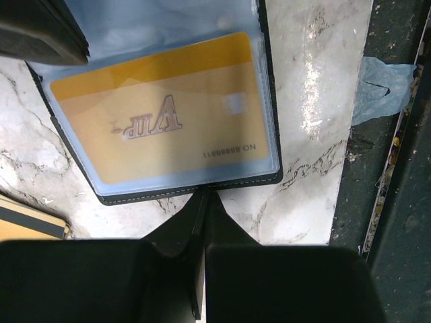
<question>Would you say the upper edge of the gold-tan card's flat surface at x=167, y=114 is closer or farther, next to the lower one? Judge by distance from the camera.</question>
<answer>closer</answer>
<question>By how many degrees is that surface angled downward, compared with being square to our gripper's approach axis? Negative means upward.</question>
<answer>-19</answer>
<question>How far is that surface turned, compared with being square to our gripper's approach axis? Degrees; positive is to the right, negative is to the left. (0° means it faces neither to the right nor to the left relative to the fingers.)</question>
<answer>-1</answer>
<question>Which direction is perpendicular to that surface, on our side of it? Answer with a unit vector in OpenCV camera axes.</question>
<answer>(-0.03, 0.50, -0.87)</answer>
